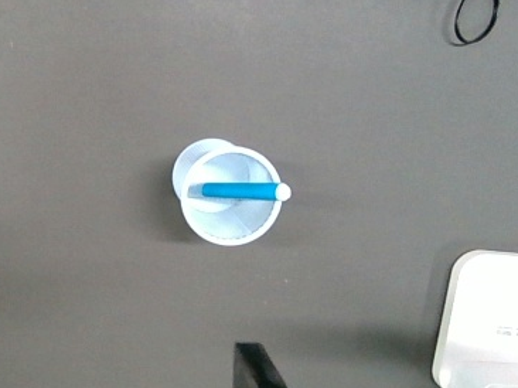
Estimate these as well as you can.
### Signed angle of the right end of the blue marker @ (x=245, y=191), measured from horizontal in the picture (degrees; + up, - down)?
-1

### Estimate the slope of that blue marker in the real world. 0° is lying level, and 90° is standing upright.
45°

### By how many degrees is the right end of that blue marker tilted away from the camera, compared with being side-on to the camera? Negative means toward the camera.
-32

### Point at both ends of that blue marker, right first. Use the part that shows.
(x=290, y=192) and (x=201, y=190)

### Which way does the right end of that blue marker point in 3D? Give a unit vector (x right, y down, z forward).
x=0.86, y=0.02, z=-0.51

